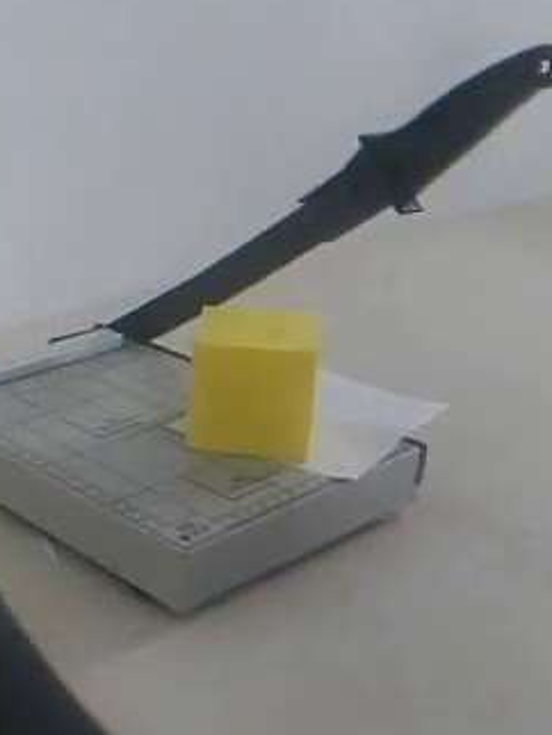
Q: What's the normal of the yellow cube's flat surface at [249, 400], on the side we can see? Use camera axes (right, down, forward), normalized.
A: x=-0.12, y=0.36, z=-0.93
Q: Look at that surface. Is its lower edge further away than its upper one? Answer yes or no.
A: Yes.
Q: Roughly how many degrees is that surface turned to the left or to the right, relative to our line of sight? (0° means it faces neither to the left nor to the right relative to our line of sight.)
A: To the left by 9 degrees.
